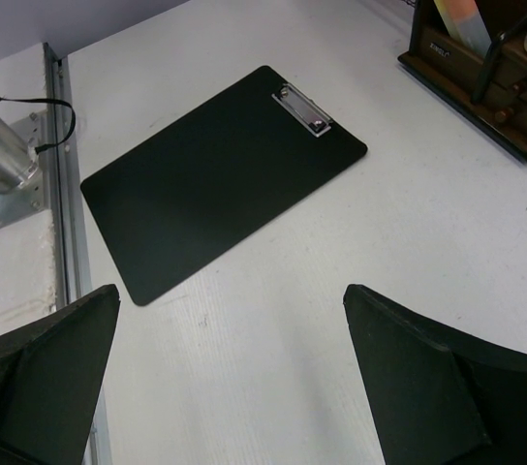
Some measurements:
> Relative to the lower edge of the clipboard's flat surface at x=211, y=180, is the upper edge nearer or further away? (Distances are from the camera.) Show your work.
Normal (right, down, forward): [-0.18, -0.47, -0.87]
Result: further away
